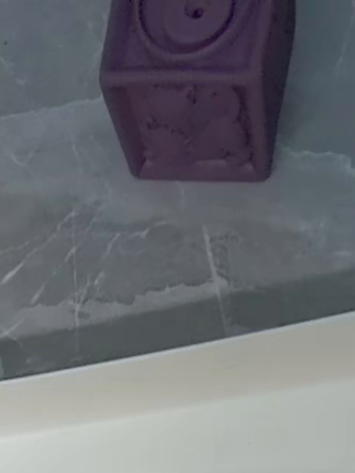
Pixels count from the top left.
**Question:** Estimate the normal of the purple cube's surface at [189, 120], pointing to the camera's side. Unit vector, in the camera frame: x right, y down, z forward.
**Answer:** x=-0.17, y=0.87, z=-0.45

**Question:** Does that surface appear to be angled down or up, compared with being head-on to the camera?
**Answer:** Down

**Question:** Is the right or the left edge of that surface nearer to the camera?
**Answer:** Right

